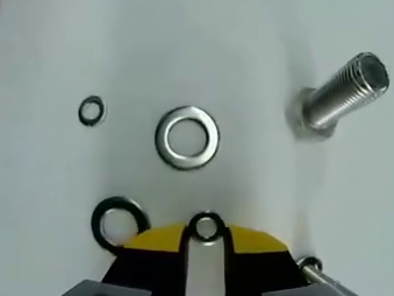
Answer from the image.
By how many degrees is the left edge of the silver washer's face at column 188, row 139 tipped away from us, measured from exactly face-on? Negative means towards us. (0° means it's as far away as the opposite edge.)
3
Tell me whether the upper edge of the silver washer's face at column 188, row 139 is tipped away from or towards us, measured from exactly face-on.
Away from us
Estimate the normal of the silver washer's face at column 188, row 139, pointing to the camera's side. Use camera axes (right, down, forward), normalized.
(-0.01, -0.14, -0.99)
